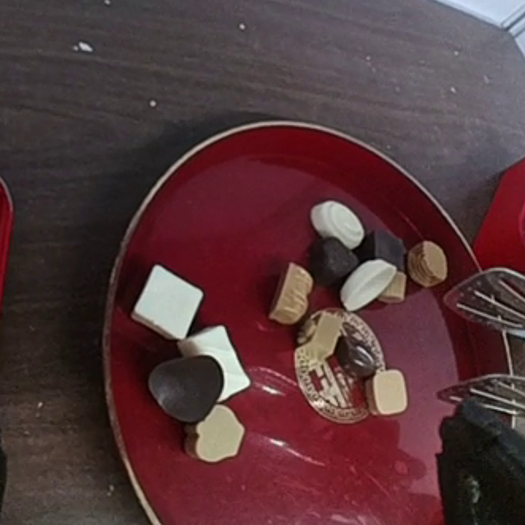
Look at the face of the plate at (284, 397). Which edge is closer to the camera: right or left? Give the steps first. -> Normal (right, down, forward): x=0.55, y=-0.33, z=-0.77
Result: Left
